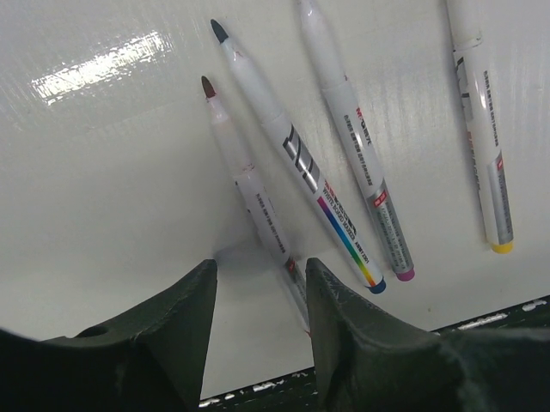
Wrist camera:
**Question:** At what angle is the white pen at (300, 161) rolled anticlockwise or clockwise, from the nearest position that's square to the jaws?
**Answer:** anticlockwise by 33 degrees

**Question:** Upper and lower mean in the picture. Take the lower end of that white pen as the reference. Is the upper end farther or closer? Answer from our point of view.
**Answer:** closer

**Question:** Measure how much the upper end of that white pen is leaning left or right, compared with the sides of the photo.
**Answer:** left by 31 degrees

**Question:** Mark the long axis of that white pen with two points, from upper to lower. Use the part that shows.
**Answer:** (213, 19) and (380, 292)

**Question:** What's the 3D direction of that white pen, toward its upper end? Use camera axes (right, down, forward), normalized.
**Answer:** (-0.53, -0.76, -0.39)

